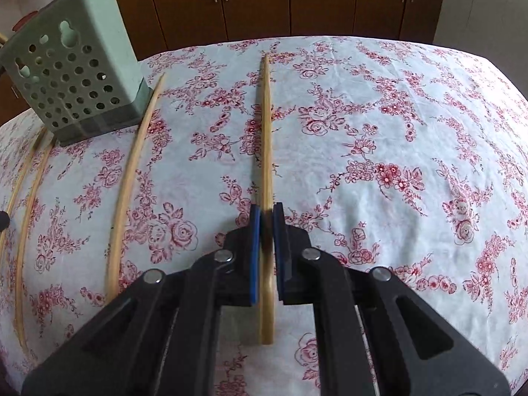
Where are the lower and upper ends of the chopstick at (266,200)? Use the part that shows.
(267,344) and (266,54)
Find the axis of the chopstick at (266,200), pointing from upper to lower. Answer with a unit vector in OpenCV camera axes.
x=0.00, y=0.88, z=-0.47
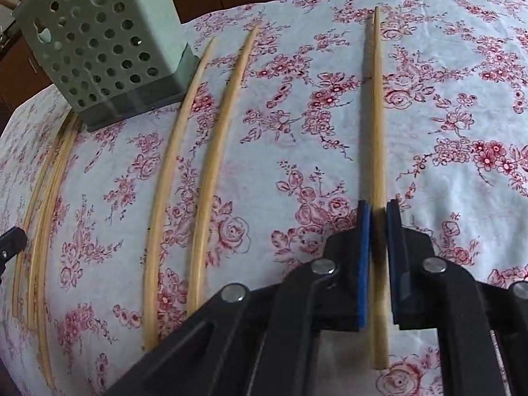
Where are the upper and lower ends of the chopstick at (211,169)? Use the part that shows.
(255,25) and (195,317)
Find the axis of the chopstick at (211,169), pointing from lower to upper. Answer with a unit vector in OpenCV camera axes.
x=0.07, y=-0.88, z=0.47
